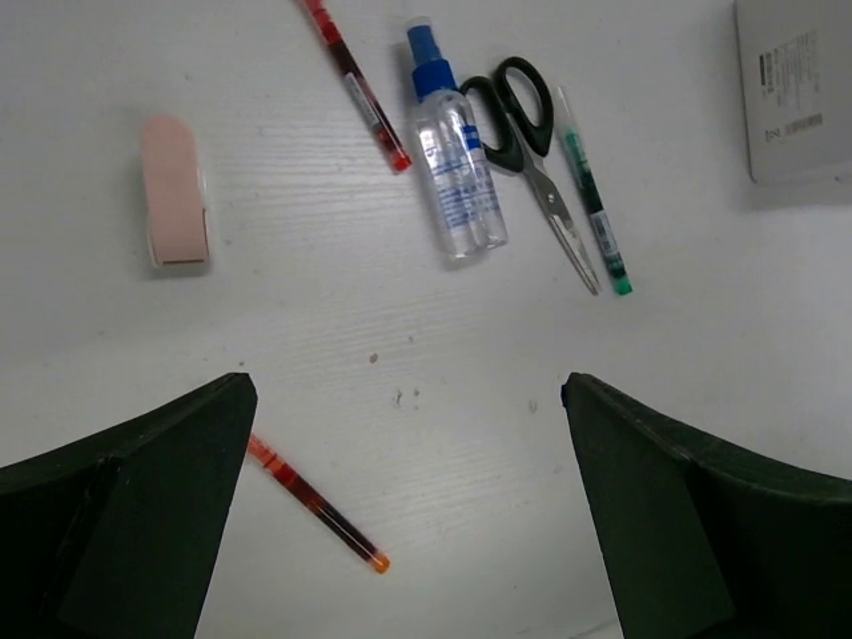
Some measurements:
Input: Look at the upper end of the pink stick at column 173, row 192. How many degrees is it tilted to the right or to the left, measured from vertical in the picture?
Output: 7 degrees left
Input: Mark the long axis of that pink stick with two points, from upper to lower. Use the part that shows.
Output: column 164, row 114 and column 181, row 266
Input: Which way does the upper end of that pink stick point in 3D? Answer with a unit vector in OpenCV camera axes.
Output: (-0.02, -0.98, -0.20)
